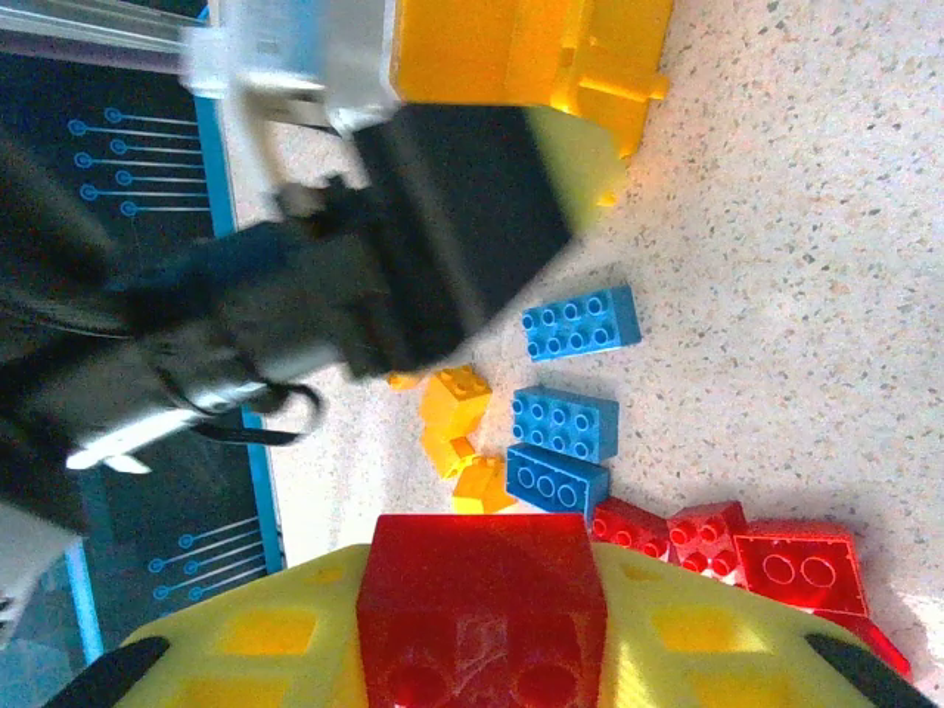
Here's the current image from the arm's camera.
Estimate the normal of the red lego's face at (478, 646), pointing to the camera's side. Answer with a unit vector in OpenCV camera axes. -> (-0.01, 0.24, -0.97)
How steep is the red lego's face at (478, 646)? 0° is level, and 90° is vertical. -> 47 degrees.
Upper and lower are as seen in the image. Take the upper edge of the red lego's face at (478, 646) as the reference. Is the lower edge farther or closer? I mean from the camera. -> Farther.
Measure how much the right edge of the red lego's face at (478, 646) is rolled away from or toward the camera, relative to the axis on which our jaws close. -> 0 degrees.
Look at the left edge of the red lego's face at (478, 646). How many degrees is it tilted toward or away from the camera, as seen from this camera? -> 0 degrees.
